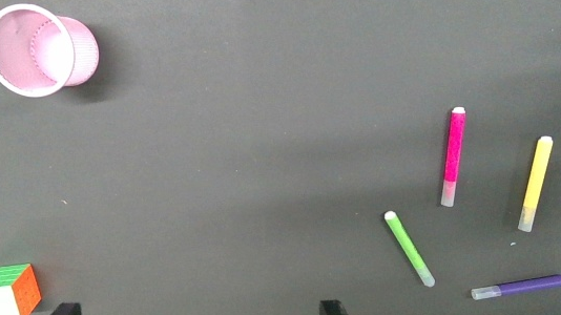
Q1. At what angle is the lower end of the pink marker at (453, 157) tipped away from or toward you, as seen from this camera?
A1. away from me by 15°

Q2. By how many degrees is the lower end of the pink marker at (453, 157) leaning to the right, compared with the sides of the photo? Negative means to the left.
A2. -7

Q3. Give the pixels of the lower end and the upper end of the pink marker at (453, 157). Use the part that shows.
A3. (446, 206) and (459, 107)

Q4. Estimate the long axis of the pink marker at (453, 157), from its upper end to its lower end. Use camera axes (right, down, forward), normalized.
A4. (0.00, 0.96, 0.27)

